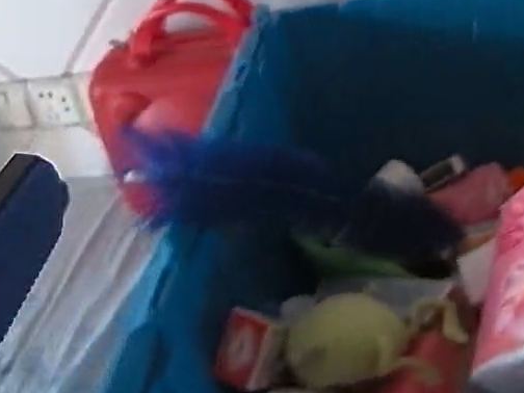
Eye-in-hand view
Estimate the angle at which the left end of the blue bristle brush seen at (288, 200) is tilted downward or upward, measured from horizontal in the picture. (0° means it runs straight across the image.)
upward by 14°

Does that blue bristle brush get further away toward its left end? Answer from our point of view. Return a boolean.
false

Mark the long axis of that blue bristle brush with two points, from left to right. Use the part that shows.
(117, 152) and (462, 236)

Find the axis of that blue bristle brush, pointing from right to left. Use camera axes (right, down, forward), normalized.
(-0.73, -0.18, -0.66)

